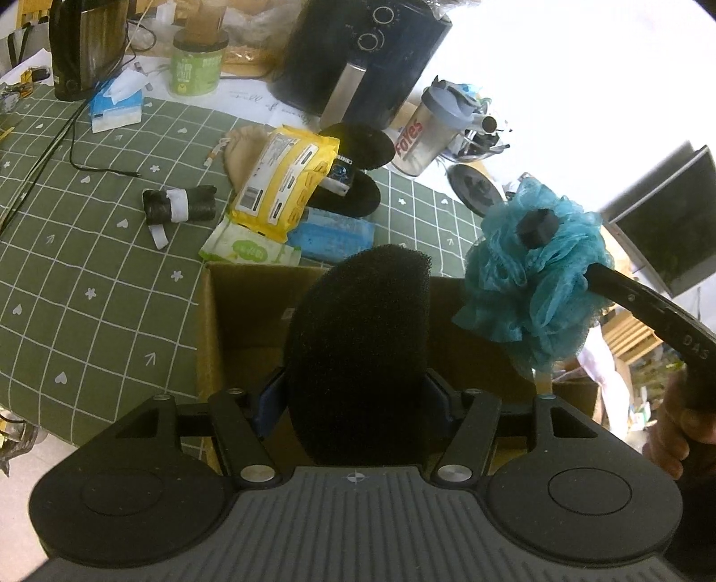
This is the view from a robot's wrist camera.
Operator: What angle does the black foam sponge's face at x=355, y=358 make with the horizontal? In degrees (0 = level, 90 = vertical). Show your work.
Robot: Normal (right, down, forward): x=0.00, y=-0.08, z=-1.00
Up: x=0.41, y=-0.43, z=-0.80
Result: 34°.
